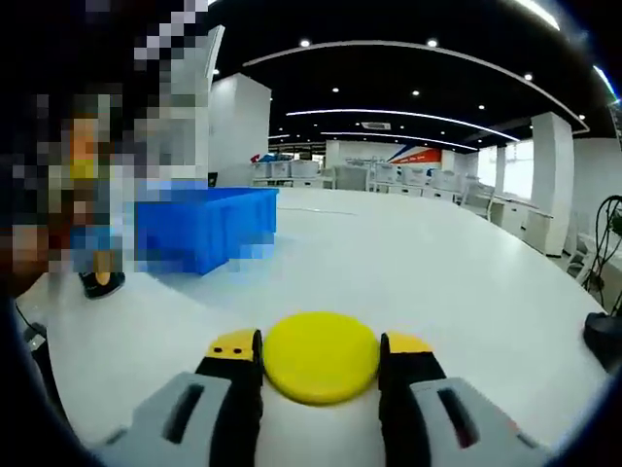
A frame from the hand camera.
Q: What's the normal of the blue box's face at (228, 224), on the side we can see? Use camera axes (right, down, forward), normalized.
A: (0.92, 0.24, -0.32)
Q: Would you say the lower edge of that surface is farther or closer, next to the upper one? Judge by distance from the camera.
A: Farther
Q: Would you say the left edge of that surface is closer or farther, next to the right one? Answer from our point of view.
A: Closer
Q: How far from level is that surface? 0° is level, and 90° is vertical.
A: 83°
